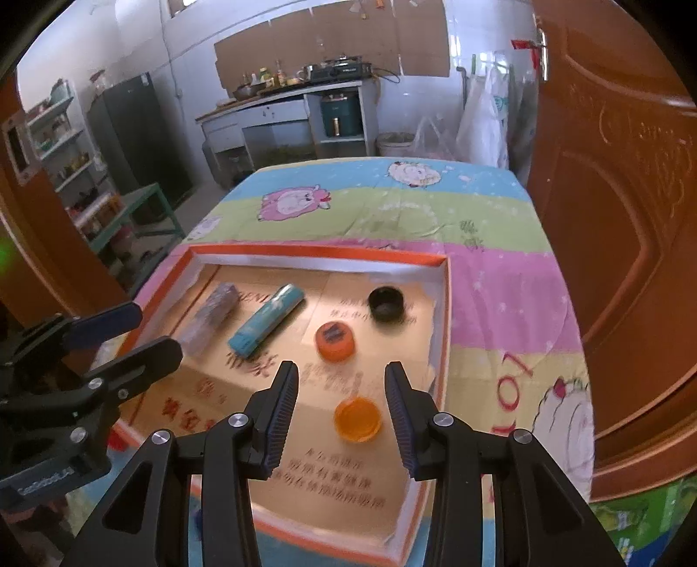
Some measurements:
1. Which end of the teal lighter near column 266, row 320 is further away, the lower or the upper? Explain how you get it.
Ends: lower column 234, row 353; upper column 298, row 286
Axis, upper to lower (right, down, forward): [-0.54, 0.62, -0.56]
Result: Upper
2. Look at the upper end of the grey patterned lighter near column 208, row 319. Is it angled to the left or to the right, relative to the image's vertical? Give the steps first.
Ends: upper column 234, row 285; lower column 184, row 353
Result: Right
